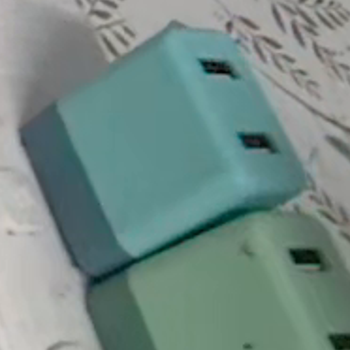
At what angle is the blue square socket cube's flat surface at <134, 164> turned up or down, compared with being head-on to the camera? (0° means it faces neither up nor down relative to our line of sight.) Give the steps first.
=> Normal (right, down, forward): [-0.54, 0.04, -0.84]
Result: Down by 2 degrees
